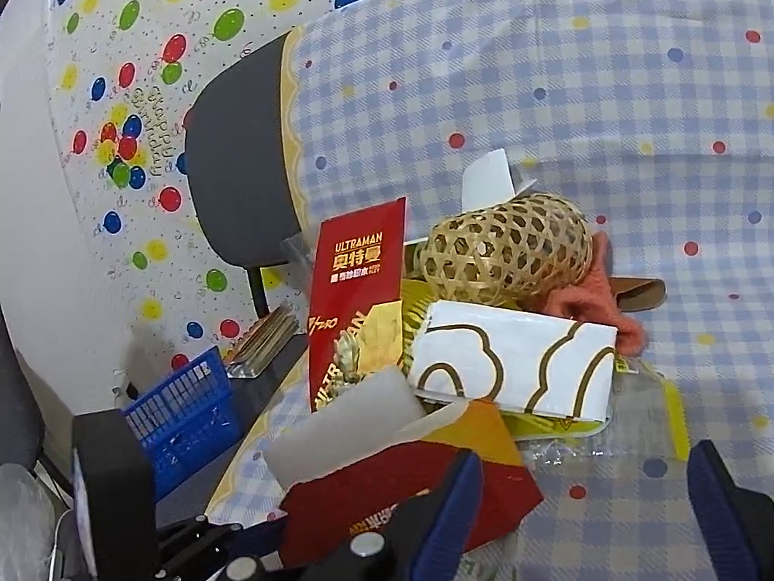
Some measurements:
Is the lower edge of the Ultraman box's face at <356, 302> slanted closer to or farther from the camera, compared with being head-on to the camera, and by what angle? 18° closer to the camera
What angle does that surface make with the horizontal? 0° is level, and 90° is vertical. 42°
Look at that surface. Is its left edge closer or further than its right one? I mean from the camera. further
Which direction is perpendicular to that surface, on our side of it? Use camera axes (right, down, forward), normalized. [-0.55, -0.27, -0.79]
